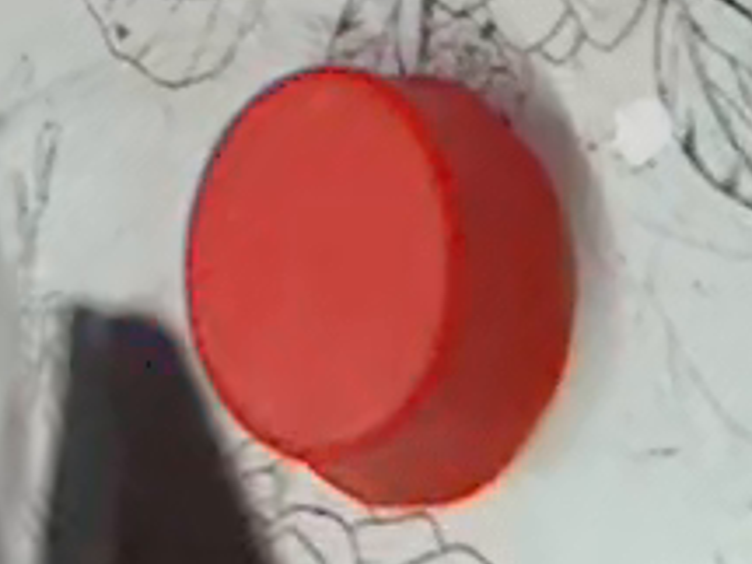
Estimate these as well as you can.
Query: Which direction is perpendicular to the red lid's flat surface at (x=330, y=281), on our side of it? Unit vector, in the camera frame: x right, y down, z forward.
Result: [-0.56, -0.14, -0.82]
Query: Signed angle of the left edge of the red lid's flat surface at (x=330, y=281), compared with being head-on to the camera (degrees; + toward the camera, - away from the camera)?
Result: -35
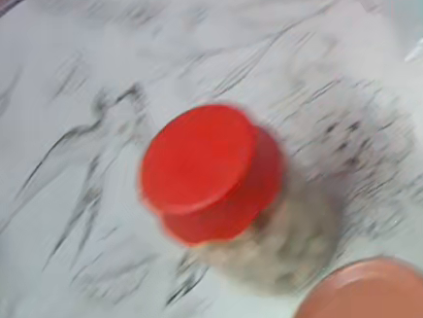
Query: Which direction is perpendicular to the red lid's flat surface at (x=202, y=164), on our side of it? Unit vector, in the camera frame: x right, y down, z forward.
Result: [-0.45, -0.44, -0.77]
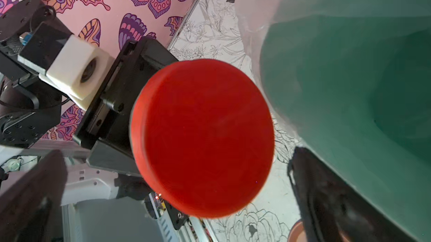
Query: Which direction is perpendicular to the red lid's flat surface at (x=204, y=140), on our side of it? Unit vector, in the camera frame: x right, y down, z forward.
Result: [0.38, 0.09, -0.92]
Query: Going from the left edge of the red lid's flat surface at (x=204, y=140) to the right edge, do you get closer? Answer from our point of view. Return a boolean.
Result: False
